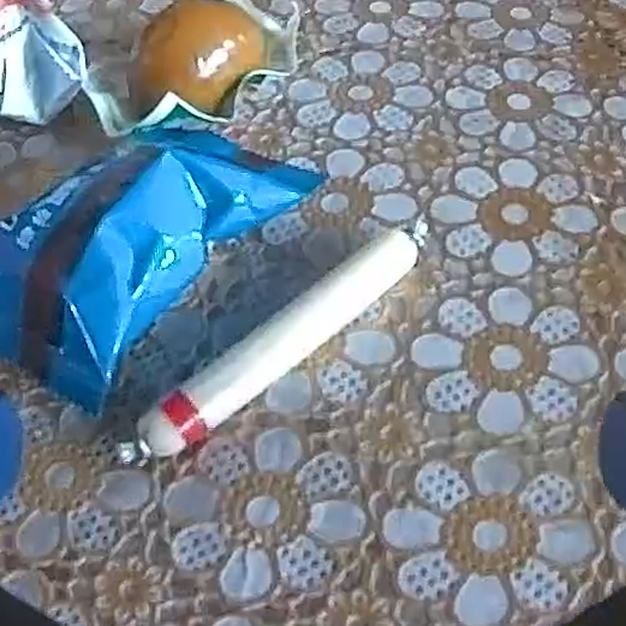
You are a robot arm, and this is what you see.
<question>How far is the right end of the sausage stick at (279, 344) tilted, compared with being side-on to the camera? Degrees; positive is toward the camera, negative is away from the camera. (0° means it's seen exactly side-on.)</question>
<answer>-17</answer>
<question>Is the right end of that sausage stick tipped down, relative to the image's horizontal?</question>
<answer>No.</answer>
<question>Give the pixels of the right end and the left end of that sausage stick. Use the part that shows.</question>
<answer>(413, 238) and (144, 448)</answer>
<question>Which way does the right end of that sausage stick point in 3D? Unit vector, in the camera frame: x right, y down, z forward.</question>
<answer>x=0.74, y=-0.59, z=0.33</answer>
